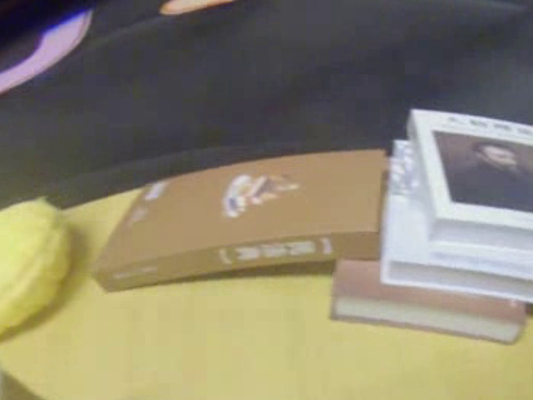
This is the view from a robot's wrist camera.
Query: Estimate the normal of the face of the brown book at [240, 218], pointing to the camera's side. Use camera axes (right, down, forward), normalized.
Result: x=-0.23, y=-0.79, z=-0.56
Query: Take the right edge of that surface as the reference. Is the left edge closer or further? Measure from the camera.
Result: further
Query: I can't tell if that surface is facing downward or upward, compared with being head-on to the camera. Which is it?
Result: upward
